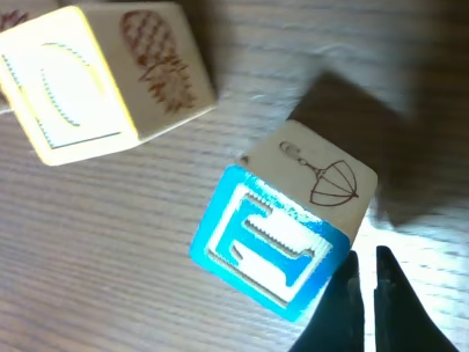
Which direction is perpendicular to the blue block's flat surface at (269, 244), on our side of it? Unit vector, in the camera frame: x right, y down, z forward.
x=-0.48, y=0.26, z=-0.84
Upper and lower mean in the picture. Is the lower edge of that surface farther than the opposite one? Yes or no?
yes
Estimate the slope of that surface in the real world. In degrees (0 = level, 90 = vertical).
10°
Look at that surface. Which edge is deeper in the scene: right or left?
the left edge
